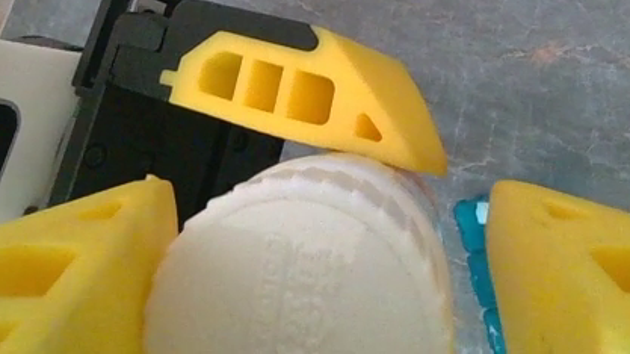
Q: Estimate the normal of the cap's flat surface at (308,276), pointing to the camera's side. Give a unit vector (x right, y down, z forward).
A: [-0.08, -0.09, -0.99]
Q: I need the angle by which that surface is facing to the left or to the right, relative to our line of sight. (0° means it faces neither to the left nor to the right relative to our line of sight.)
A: 5 degrees left.
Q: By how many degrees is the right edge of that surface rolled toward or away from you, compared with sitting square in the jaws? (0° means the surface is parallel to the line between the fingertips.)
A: 3 degrees toward.
